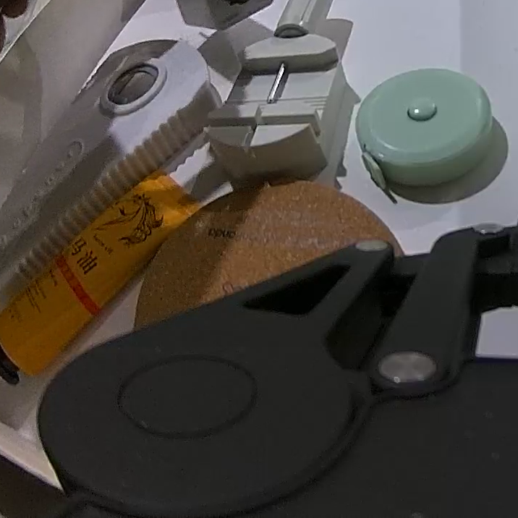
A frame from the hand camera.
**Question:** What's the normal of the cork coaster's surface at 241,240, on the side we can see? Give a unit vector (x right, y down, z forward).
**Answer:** [-0.40, -0.51, -0.76]

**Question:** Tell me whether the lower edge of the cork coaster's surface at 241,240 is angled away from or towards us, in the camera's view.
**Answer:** Towards.

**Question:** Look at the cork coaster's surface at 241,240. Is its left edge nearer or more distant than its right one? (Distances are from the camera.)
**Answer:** More distant.

